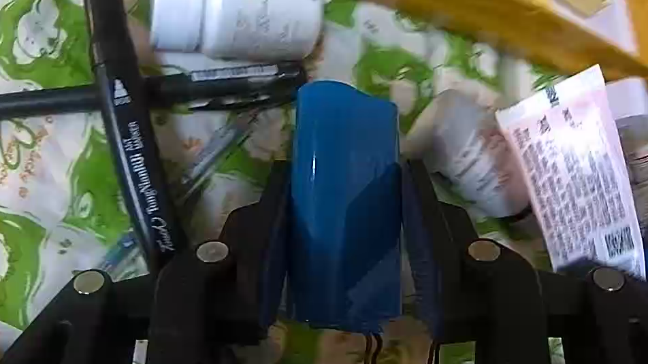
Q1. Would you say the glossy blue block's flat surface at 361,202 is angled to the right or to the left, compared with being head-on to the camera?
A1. right

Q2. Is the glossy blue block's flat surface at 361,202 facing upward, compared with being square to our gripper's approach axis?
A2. yes

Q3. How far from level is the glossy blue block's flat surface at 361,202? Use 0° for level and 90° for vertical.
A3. 4°

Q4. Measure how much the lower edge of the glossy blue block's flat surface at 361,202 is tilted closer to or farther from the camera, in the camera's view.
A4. 4° closer

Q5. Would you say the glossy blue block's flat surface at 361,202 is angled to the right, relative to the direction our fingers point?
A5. yes

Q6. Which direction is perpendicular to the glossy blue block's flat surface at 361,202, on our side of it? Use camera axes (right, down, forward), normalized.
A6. (0.40, -0.09, -0.91)

